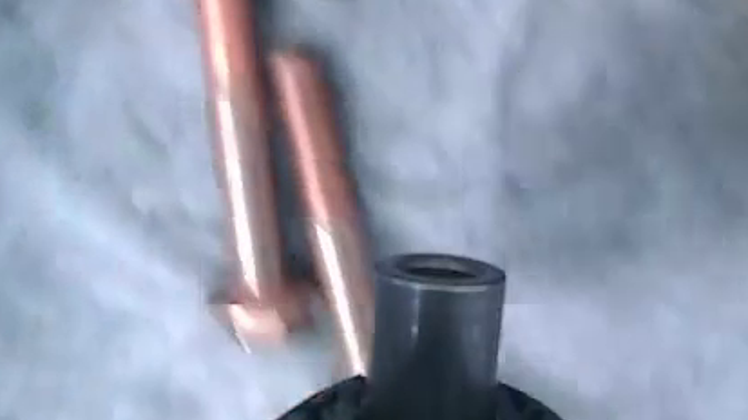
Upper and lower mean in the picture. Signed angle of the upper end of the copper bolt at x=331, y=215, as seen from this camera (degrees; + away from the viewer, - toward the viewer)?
-13
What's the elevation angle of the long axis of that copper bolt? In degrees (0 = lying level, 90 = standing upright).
6°
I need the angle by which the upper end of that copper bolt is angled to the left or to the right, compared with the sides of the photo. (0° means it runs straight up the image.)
Left by 13°
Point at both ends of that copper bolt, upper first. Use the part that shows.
x=294, y=49 and x=366, y=373
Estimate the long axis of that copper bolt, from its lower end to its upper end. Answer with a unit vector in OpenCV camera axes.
x=-0.19, y=-0.96, z=-0.21
